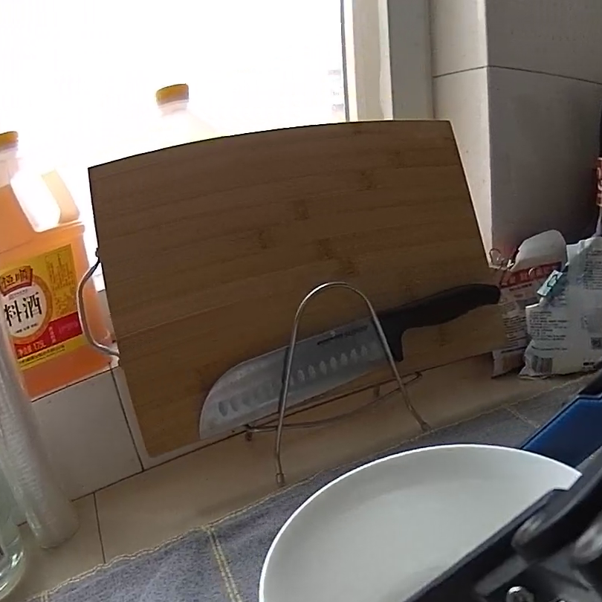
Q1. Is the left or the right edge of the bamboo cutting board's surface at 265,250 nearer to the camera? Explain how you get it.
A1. Normal (right, down, forward): [0.27, -0.21, -0.94]
Result: Left.

